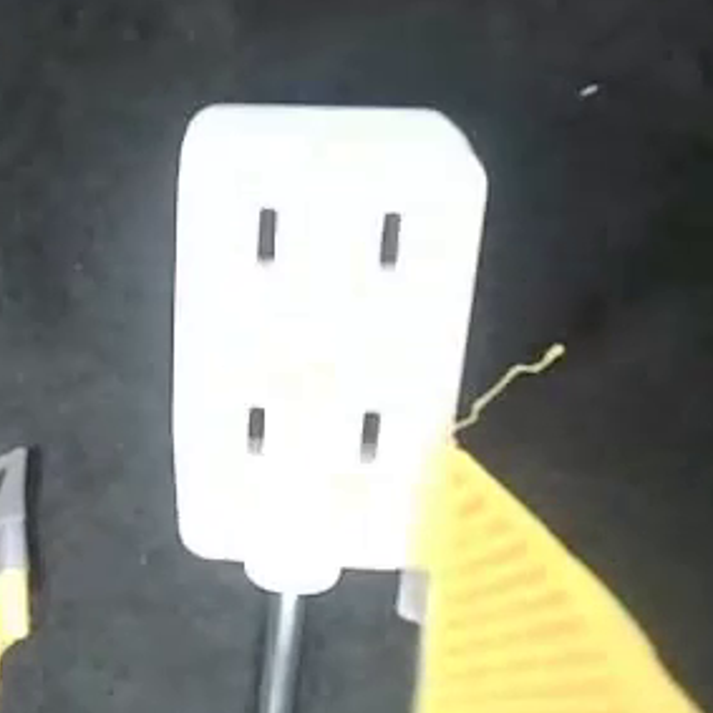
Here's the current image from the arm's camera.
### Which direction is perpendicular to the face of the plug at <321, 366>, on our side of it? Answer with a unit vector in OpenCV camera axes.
x=0.10, y=0.42, z=-0.90

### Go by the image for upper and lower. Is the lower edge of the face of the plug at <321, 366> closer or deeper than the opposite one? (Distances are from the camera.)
Deeper

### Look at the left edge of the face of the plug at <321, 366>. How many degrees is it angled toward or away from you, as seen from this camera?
Toward me by 5 degrees

